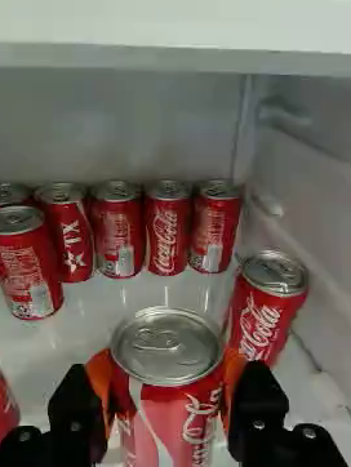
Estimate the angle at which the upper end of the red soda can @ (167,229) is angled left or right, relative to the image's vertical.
1° right.
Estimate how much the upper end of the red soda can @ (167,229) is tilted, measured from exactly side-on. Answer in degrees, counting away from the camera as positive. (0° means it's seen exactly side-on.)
-22
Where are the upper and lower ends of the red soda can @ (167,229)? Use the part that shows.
(168,181) and (167,275)
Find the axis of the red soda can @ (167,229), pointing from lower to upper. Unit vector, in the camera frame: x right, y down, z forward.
(0.02, -0.93, -0.38)
